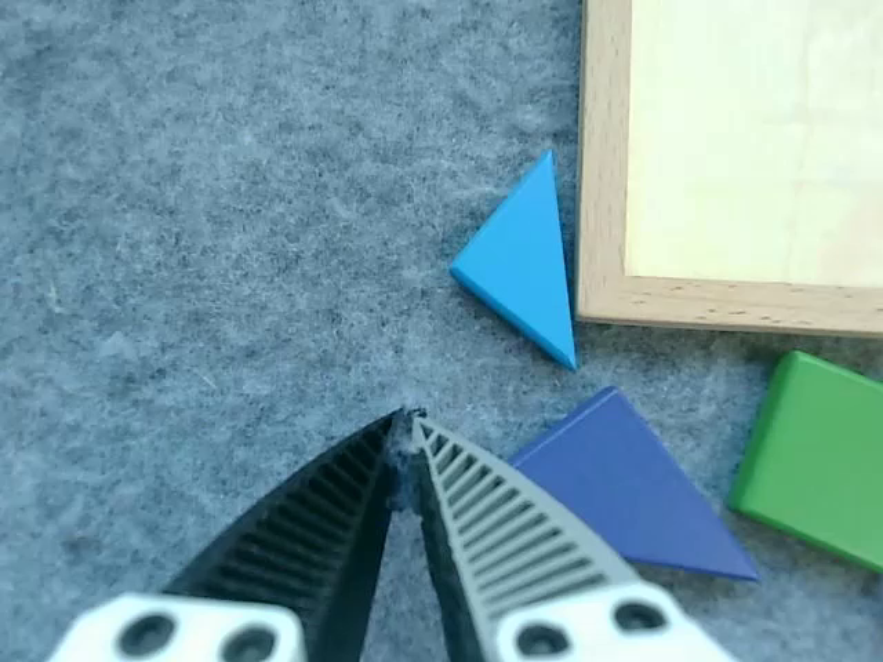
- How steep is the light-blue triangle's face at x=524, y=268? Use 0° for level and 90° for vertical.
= 1°.
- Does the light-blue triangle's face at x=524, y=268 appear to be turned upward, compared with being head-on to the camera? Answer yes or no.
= Yes.
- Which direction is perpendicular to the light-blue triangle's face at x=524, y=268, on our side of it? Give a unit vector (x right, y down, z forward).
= x=-0.09, y=-0.14, z=-0.99
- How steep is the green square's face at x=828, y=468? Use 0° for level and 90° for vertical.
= 5°.
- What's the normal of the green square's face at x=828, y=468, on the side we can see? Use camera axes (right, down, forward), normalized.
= x=-0.13, y=-0.18, z=-0.98
